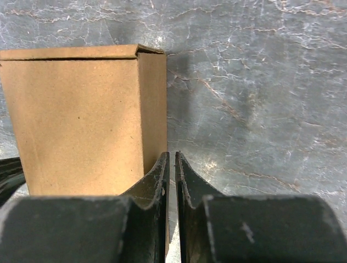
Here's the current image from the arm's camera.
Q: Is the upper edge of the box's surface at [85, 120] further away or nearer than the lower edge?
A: Nearer
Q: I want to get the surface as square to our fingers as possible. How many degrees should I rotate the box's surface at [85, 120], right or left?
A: Turn it right by 16 degrees
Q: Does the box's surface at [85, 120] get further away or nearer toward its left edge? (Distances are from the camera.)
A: Further away
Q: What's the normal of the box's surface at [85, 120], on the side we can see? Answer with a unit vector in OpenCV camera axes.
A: [-0.23, 0.33, -0.92]
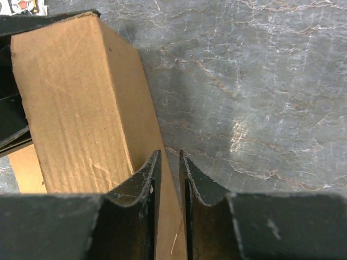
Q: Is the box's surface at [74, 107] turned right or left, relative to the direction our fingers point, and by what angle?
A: Left by 3 degrees
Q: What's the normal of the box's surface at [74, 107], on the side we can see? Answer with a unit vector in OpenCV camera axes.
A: [-0.02, 0.10, -0.99]
